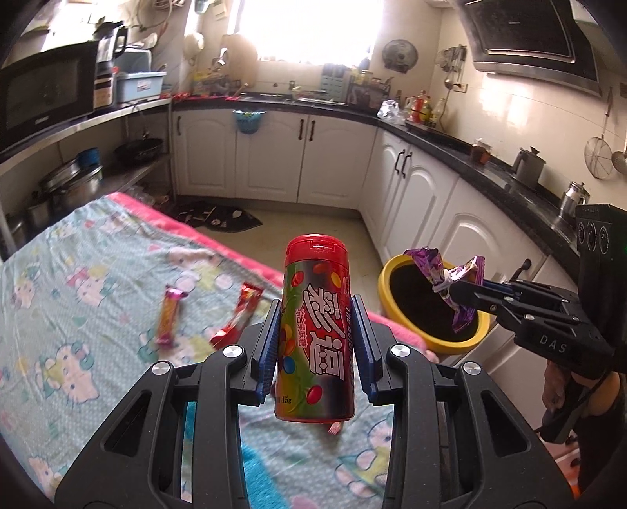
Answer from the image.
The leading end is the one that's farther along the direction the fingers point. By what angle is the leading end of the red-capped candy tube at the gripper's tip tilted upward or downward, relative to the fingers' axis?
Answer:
up by 40°
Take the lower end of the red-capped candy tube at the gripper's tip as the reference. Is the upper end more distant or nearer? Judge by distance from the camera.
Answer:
more distant
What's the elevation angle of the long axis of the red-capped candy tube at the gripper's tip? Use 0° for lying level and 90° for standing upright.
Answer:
18°
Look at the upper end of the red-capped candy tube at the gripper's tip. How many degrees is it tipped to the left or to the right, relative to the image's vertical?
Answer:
0°
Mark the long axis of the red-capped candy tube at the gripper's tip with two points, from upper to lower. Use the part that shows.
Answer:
<315, 234> and <315, 424>
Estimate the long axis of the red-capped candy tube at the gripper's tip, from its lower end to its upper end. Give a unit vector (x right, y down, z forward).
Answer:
(0.01, -0.84, 0.55)
